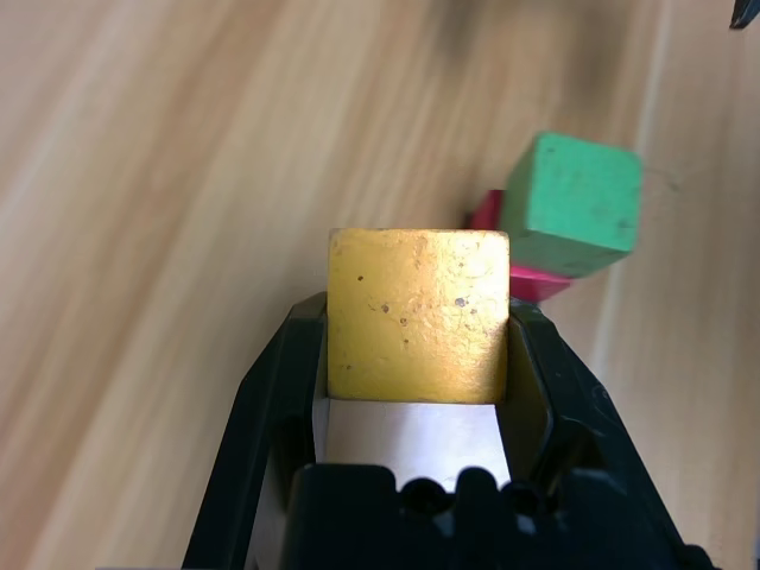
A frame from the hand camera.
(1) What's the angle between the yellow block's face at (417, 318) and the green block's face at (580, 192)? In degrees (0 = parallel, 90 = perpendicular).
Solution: 11°.
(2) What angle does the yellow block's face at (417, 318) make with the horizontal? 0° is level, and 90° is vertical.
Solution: 13°.
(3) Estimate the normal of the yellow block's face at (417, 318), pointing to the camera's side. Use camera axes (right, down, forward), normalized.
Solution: (-0.03, -0.04, -1.00)
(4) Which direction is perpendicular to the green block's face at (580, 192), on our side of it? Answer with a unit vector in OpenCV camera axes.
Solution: (0.01, -0.23, -0.97)
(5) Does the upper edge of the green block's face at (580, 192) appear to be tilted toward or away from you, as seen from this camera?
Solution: Away.
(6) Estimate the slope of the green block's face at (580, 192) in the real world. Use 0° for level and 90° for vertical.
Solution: 2°.
